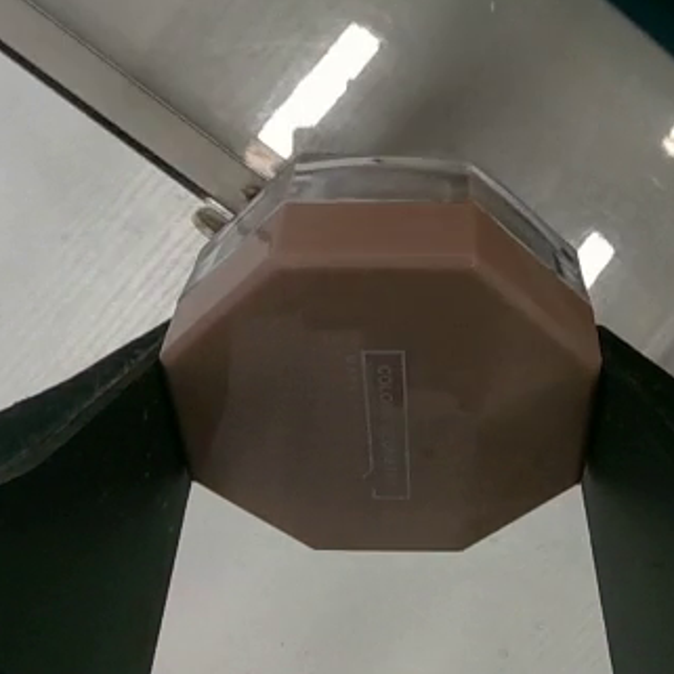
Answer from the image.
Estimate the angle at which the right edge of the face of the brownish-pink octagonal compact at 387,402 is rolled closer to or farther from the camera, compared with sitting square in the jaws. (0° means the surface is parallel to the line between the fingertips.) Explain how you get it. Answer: Normal (right, down, forward): (-0.09, 0.63, -0.77)
Line between the fingertips: (0.99, 0.01, -0.11)
Result: 0°
